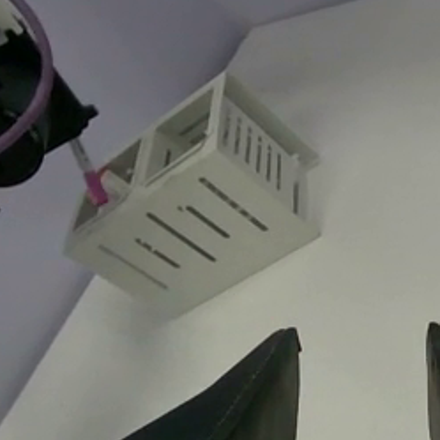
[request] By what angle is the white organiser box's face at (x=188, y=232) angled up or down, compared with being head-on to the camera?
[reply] down by 45 deg
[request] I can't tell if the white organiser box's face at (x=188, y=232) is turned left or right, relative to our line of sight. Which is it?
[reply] left
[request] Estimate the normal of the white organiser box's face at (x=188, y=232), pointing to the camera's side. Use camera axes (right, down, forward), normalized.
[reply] [-0.10, 0.69, -0.71]
